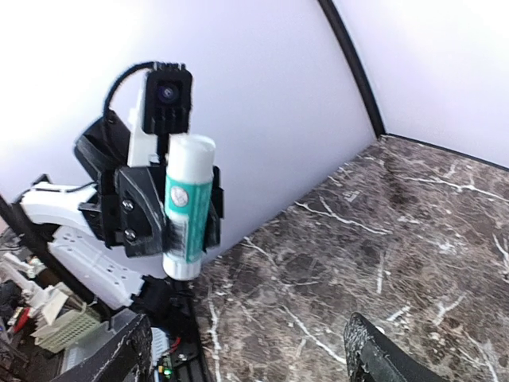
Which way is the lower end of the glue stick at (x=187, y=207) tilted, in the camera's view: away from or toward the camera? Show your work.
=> Ends: lower (x=185, y=280); upper (x=192, y=134)
Axis, upper to lower (right, down, forward): (-0.15, 0.91, 0.39)
Result: Away
